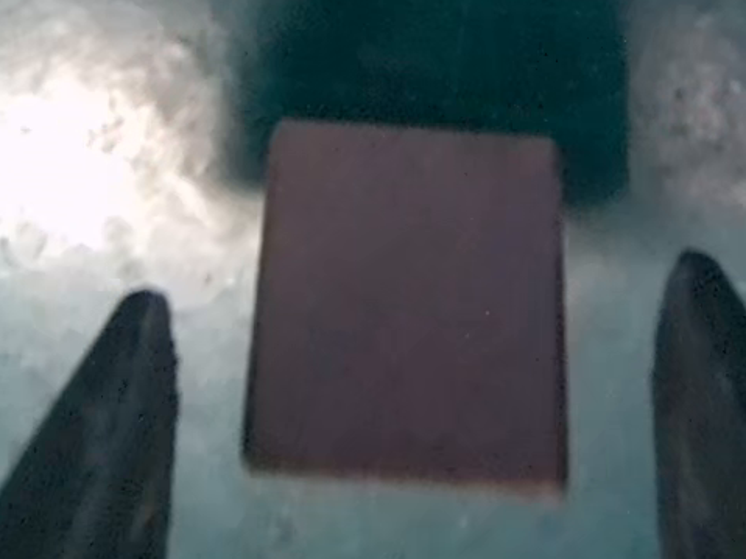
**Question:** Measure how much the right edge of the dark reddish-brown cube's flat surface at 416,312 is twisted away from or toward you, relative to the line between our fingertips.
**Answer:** 2° toward

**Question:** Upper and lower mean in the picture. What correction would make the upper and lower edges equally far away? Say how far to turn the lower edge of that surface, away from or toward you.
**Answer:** turn it 7° away from me

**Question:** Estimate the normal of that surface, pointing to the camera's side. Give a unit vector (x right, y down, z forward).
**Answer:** [-0.02, -0.14, -0.99]

